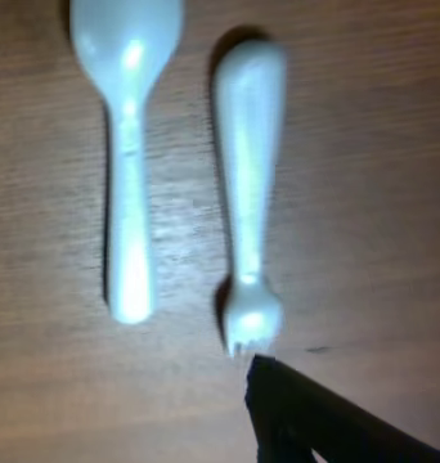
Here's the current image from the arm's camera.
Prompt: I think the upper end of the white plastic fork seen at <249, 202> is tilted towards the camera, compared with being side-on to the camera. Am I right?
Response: Yes

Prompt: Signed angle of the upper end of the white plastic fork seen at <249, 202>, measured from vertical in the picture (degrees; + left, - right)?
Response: 0

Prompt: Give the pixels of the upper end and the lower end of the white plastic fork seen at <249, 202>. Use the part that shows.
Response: <249, 41> and <249, 358>

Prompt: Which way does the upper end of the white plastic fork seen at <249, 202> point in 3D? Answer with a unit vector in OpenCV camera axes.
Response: (-0.03, -0.81, -0.59)

